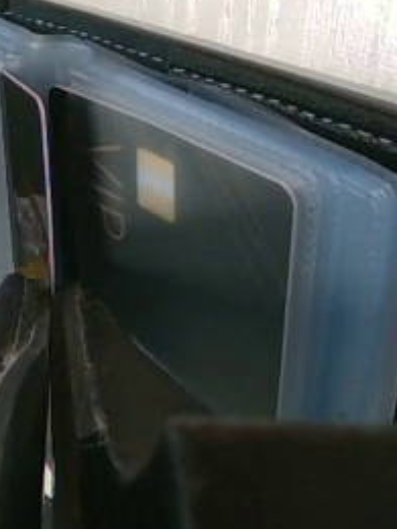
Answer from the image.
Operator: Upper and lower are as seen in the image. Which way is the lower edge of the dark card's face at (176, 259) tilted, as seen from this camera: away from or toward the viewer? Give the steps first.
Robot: Normal (right, down, forward): (-0.68, 0.37, -0.64)
Result: Away.
